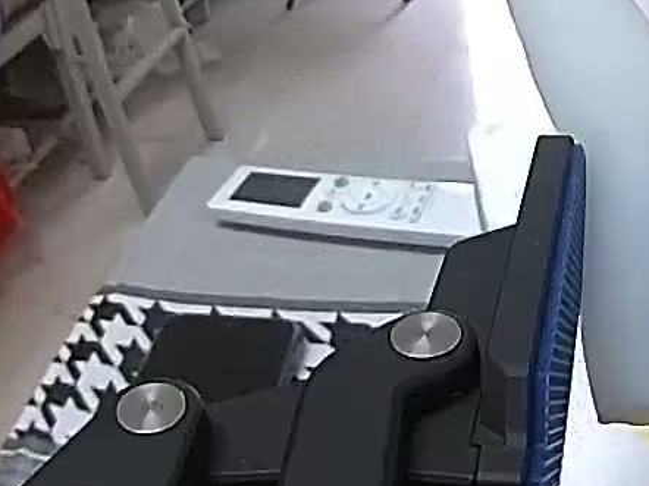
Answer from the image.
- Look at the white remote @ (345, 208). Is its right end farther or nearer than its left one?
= nearer
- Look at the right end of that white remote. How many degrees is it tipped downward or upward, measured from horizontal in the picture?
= down by 7°
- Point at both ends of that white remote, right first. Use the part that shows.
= (484, 222) and (208, 189)
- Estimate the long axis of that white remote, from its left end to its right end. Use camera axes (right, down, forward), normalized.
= [0.89, 0.10, -0.45]
